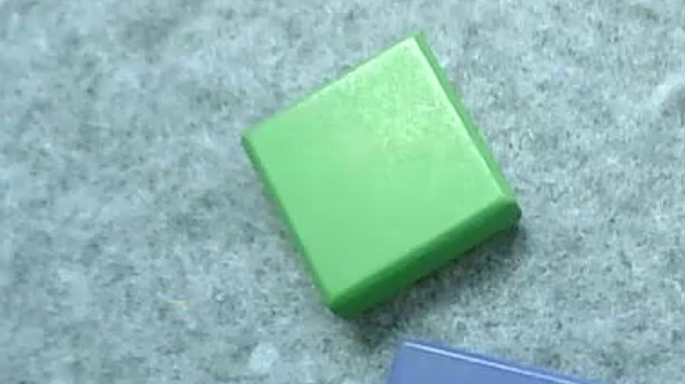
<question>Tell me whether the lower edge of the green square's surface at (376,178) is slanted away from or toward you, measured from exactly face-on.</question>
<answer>toward me</answer>
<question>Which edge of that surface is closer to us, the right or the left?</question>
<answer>the right edge</answer>
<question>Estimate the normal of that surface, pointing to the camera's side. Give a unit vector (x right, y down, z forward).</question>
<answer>(-0.34, -0.37, -0.86)</answer>
